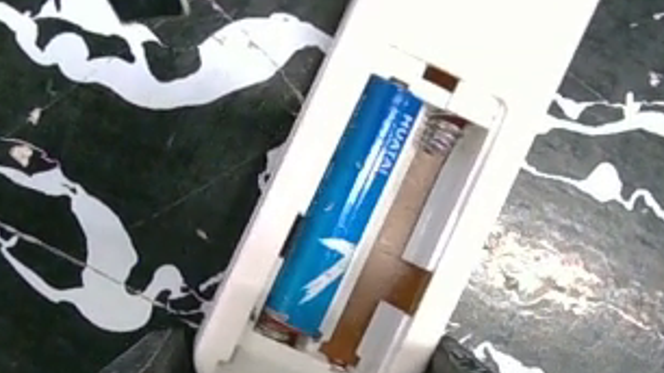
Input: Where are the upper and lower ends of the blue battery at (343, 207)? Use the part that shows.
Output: (400, 84) and (286, 328)
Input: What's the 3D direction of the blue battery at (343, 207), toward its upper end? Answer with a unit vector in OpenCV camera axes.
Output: x=0.42, y=-0.90, z=-0.10
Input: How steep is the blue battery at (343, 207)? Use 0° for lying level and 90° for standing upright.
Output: 9 degrees
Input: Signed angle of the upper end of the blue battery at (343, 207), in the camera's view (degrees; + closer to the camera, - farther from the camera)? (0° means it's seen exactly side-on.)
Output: 7
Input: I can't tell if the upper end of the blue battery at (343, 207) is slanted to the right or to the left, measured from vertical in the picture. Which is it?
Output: Right
